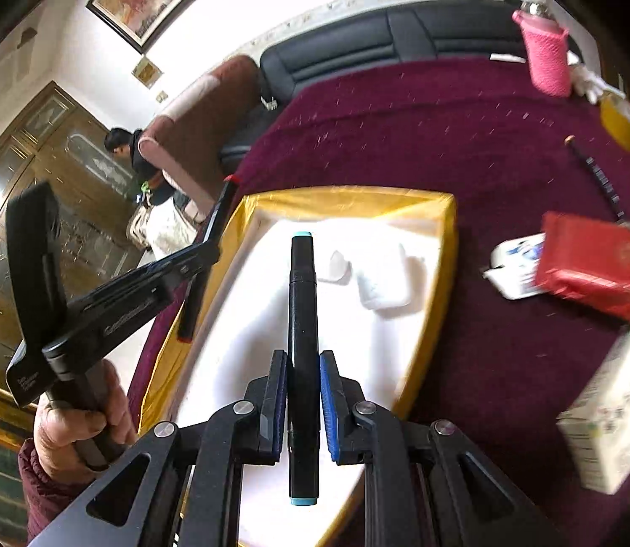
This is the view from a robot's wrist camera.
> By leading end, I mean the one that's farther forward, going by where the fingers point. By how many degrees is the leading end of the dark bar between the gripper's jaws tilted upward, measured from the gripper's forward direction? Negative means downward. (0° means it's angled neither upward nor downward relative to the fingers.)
41
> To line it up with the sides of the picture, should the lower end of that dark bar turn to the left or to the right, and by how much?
0°
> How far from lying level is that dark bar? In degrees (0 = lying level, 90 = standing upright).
5°
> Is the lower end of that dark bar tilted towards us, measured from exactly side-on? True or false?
true
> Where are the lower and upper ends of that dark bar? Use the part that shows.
[303, 505] and [303, 232]
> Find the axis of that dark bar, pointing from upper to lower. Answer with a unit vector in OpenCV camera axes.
(0.03, 0.79, -0.61)
